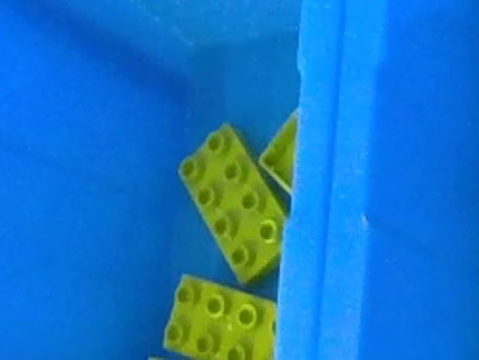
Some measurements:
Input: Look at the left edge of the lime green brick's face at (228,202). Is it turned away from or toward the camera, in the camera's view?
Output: away
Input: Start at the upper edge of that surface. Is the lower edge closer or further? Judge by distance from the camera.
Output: closer
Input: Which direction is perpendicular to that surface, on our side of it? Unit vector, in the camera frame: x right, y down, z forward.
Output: x=-0.57, y=-0.31, z=-0.76
